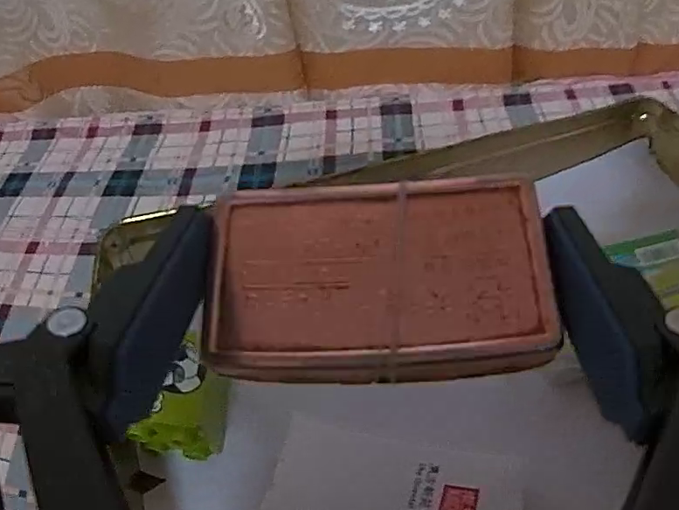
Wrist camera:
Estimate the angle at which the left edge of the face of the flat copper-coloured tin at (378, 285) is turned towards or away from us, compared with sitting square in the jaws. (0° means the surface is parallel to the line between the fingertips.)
6° away

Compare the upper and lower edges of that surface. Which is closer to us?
Lower

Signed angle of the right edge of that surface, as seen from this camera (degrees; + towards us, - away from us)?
5

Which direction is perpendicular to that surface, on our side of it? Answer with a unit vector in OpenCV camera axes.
(-0.15, -0.36, -0.92)

